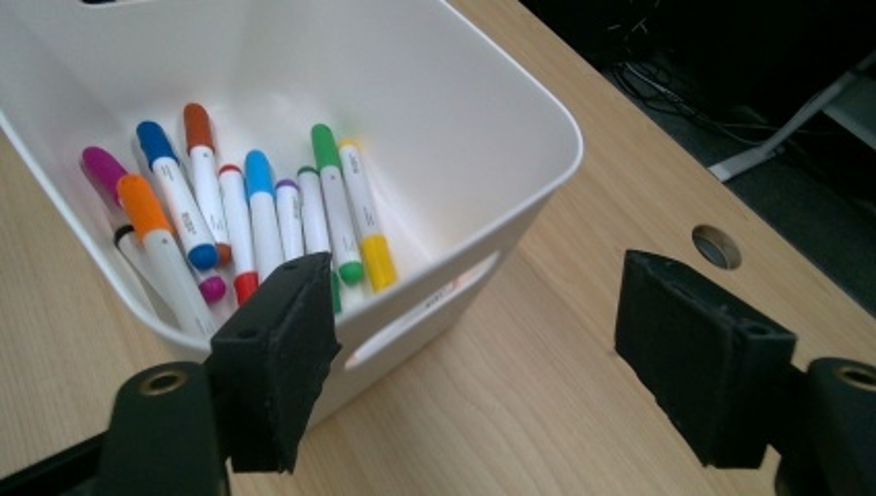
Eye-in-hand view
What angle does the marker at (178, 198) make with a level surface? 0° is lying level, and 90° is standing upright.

5°

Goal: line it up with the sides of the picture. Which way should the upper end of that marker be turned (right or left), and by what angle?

turn it 23° right

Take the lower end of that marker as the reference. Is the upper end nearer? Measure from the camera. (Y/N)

N

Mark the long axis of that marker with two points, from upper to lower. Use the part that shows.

(145, 122) and (209, 268)

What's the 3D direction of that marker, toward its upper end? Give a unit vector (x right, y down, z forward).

(-0.55, -0.72, 0.43)

